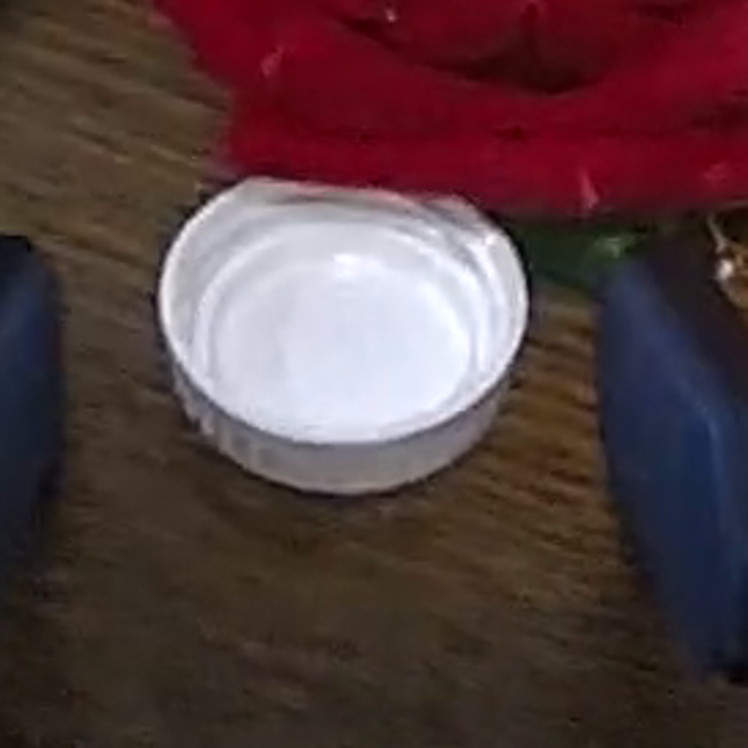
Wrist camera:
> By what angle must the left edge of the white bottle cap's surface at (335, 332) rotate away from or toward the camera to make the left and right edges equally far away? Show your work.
Normal (right, down, forward): (0.04, -0.57, -0.82)
Result: turn it away from the camera by 2 degrees
